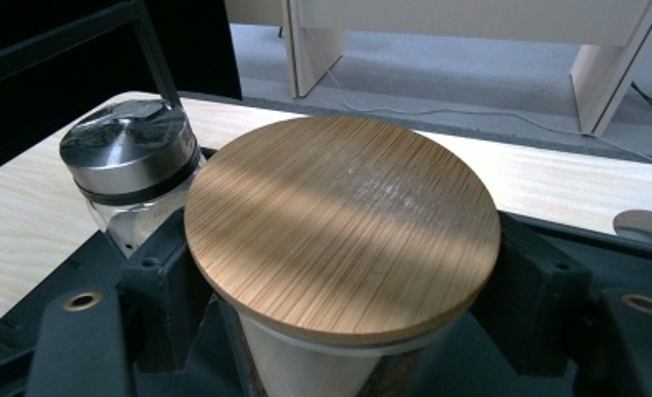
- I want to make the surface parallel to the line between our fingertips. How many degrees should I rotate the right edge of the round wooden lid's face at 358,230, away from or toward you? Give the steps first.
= Normal (right, down, forward): x=0.05, y=-0.69, z=-0.72
Line between the fingertips: x=1.00, y=0.01, z=0.08
Result: Turn it 1° away from me
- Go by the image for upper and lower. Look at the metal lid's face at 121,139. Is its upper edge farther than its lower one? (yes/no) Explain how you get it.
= Normal (right, down, forward): x=0.00, y=-0.68, z=-0.74
Result: Yes
